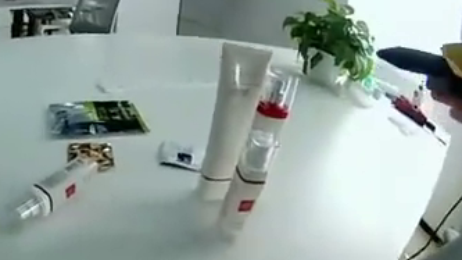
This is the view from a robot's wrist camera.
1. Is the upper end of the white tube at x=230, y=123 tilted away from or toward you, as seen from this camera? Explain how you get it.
Ends: upper x=247, y=44; lower x=208, y=200
Axis, lower to upper (right, down, forward): x=0.24, y=-0.88, z=-0.40
Result: Toward
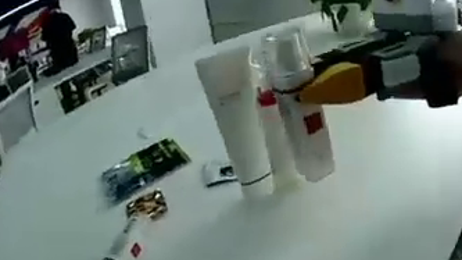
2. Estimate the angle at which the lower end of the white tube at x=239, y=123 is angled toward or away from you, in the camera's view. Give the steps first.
Ends: lower x=262, y=194; upper x=218, y=52
Axis, upper to lower (right, down, forward): x=0.29, y=0.86, z=0.42
Result: Away by 26°
